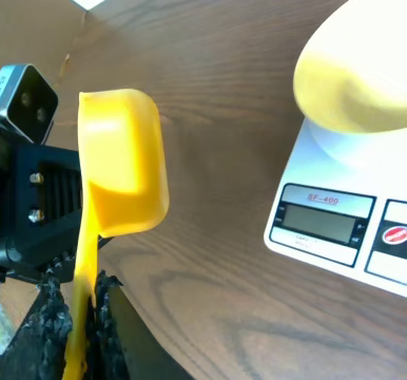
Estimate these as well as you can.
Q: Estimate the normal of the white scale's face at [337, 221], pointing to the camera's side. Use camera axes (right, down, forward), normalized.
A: [-0.63, -0.21, -0.75]
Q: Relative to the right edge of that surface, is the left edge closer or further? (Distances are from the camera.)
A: further
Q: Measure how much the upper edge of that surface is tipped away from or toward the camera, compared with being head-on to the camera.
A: 10° away from the camera
